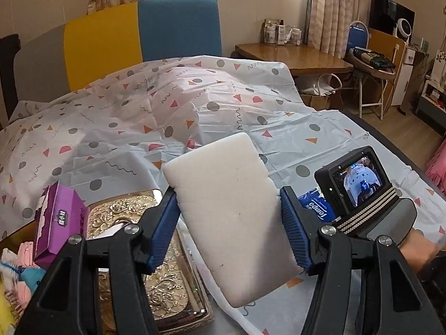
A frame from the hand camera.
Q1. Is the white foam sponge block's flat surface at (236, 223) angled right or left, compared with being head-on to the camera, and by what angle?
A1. 6° right.

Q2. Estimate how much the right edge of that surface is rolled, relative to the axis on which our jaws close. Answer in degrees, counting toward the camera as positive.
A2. -3

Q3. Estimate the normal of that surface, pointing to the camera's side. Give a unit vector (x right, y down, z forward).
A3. (0.04, -0.26, -0.97)

